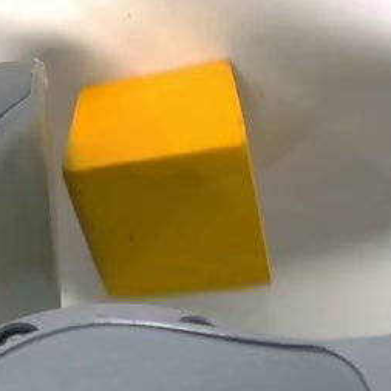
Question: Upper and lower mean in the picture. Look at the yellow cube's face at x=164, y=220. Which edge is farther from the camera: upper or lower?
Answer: Lower.

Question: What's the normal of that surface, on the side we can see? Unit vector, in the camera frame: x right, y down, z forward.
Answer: [0.09, 0.56, -0.82]

